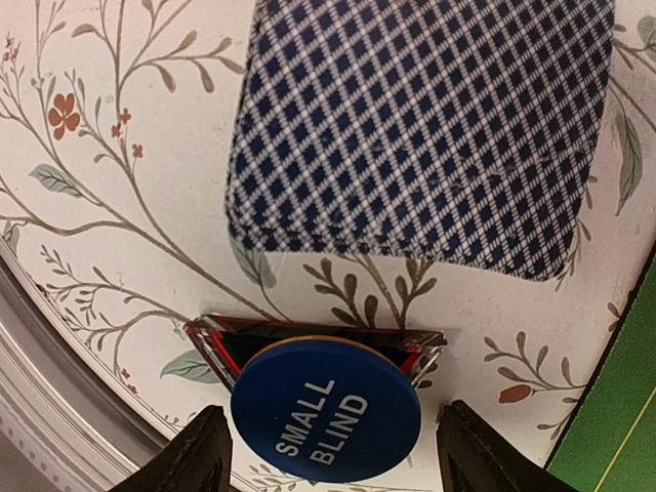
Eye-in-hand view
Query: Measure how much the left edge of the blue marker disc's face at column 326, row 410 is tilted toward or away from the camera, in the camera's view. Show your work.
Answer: Normal (right, down, forward): [-0.10, 0.25, -0.96]
Result: Away by 8 degrees
